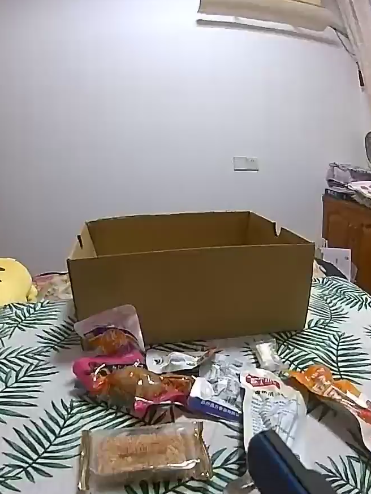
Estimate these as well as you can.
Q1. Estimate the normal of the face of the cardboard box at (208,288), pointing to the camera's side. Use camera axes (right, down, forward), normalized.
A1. [0.20, 0.29, -0.94]

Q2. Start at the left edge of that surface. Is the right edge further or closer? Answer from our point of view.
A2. further

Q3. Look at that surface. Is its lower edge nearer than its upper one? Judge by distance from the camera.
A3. no

